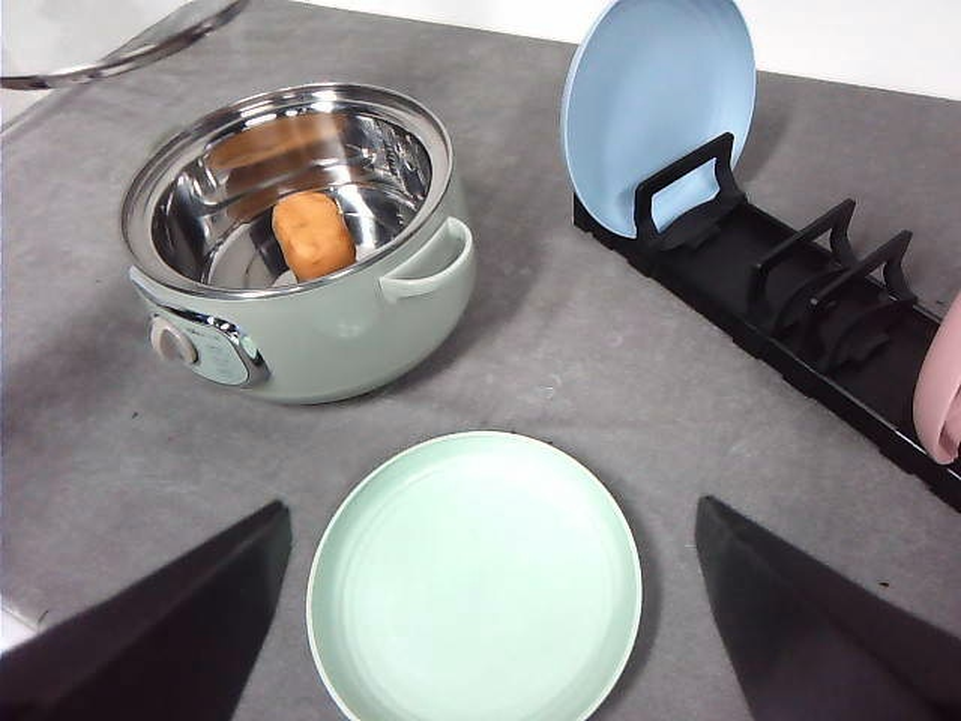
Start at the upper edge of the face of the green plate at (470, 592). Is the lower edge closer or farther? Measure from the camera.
Closer.
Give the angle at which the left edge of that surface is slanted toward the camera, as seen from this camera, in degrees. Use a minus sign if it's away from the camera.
-7
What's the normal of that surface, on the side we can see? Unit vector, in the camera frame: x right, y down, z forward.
x=-0.10, y=-0.59, z=-0.80
